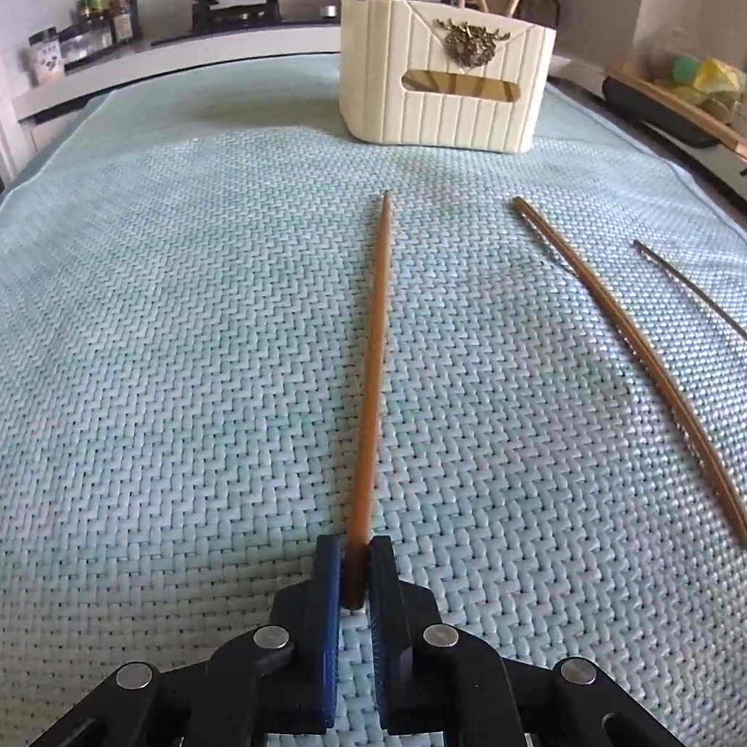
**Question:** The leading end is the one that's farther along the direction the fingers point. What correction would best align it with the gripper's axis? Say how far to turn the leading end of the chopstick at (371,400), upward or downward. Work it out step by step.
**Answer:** Ends: upper (388,192); lower (350,608)
Axis, lower to upper (right, down, forward): [0.07, -0.75, 0.66]
Fingers: [-0.06, -0.13, 0.99]
Result: Turn it 42° down

